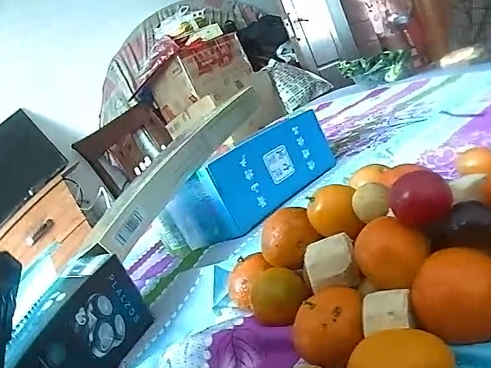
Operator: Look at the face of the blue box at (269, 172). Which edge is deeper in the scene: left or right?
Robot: Right.
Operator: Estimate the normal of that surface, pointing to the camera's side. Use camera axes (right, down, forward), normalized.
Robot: (0.58, -0.24, -0.78)
